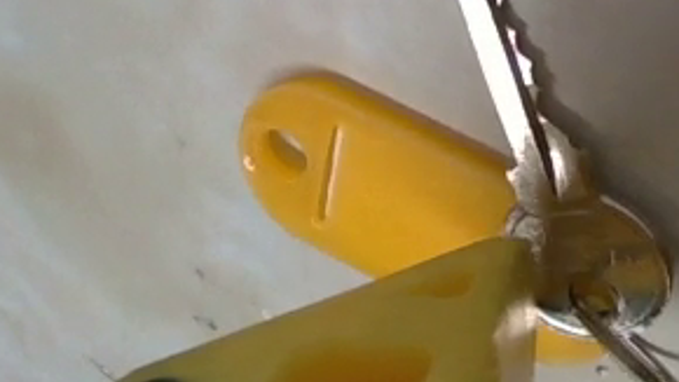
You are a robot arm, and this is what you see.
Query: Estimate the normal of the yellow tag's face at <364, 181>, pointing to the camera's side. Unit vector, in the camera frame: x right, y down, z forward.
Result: (-0.56, 0.52, -0.65)
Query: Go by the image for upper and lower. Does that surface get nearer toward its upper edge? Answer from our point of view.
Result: yes
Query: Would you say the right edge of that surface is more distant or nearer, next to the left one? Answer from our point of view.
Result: nearer
